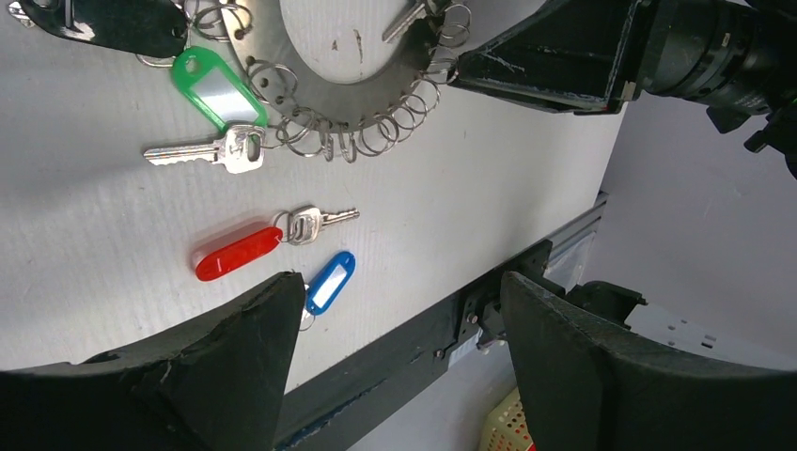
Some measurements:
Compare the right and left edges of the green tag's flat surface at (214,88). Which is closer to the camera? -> Left
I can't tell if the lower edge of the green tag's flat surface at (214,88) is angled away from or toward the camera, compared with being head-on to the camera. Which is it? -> Away
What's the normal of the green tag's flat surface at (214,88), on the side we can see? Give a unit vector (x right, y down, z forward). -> (0.69, 0.43, -0.58)
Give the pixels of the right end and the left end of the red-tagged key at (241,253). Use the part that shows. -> (283,232) and (196,275)
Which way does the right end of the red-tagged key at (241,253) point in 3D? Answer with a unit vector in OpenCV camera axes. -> (0.72, -0.42, 0.55)
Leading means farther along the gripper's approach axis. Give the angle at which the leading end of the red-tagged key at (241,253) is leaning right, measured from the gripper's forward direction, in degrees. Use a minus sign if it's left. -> 46
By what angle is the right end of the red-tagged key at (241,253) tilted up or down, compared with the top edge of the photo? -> Up by 26°
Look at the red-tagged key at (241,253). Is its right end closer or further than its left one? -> Further
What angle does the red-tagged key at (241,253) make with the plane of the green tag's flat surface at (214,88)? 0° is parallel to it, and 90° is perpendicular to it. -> 0°
